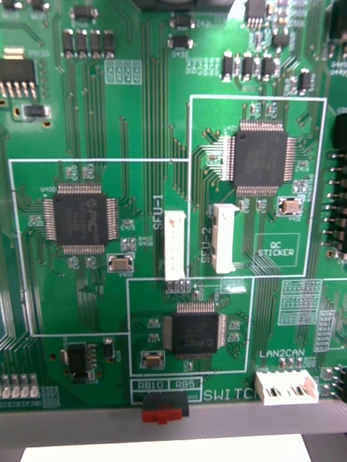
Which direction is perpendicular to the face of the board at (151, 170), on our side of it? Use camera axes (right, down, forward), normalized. x=0.07, y=0.25, z=-0.97
